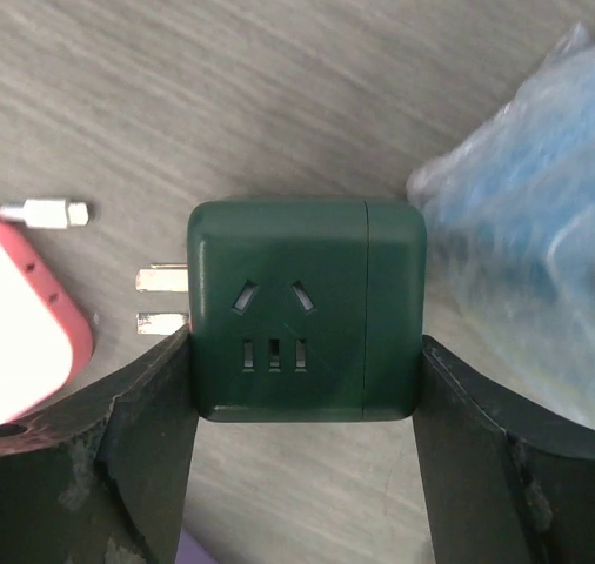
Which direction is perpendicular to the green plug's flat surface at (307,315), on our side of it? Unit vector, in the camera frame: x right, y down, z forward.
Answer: [-0.01, 0.18, -0.98]
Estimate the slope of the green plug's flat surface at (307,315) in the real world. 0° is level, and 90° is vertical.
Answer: 1 deg
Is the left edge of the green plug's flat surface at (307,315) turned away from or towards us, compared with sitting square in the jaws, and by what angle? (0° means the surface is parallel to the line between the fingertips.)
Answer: Towards us by 1 deg
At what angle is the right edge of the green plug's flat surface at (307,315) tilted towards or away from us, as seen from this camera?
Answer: 0 deg
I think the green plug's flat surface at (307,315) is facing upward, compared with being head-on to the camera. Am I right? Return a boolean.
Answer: False
